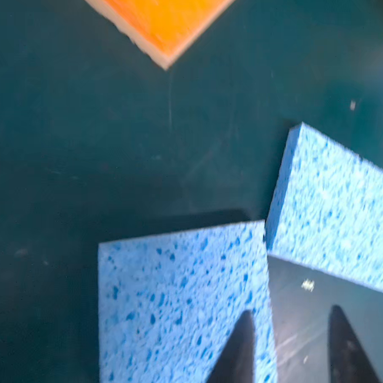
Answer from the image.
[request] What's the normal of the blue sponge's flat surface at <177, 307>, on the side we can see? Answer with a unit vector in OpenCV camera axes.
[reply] (0.26, -0.06, -0.96)
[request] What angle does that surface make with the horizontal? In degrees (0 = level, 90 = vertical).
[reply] 2°
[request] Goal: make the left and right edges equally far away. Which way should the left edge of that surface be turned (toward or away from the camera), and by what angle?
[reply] turn it away from the camera by 15°
